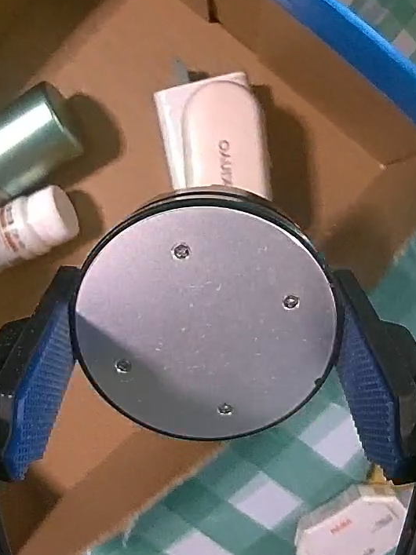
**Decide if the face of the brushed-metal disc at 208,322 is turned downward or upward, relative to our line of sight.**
Downward

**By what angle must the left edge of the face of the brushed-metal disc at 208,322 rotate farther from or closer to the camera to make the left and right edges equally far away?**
Turn it 2° closer to the camera

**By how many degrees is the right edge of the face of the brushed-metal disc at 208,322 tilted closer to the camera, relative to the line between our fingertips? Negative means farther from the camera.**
2

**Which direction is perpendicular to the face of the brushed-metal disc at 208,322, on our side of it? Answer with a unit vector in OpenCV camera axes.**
(-0.03, 0.25, -0.97)

